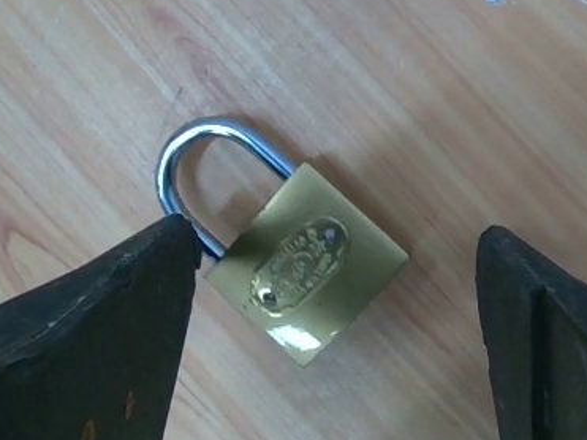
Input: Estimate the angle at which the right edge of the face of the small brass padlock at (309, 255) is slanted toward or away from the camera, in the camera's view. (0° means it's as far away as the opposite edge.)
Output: Toward by 13 degrees
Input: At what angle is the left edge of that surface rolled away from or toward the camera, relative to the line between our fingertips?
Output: Away by 8 degrees
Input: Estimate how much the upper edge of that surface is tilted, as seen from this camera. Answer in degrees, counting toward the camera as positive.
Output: 11
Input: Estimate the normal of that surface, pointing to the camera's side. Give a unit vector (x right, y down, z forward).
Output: [-0.25, 0.13, -0.96]
